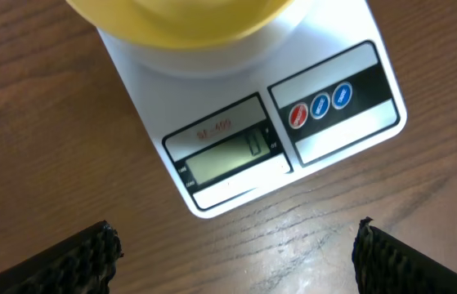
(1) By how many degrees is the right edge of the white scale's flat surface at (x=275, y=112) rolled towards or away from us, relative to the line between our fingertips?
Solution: 0°.
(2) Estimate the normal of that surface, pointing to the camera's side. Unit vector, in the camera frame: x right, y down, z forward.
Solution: [-0.04, 0.19, -0.98]
